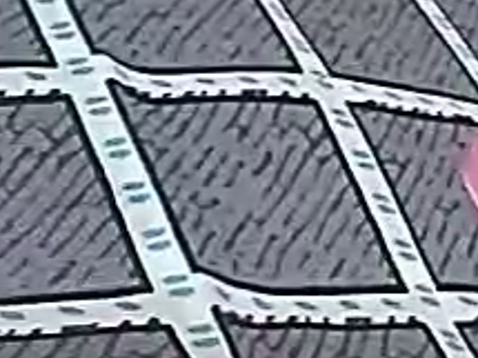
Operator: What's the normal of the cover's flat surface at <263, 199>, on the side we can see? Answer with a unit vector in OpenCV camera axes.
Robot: [0.39, -0.70, -0.59]
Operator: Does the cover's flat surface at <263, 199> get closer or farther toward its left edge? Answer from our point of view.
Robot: closer
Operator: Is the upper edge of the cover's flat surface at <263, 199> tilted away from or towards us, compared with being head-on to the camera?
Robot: away from us
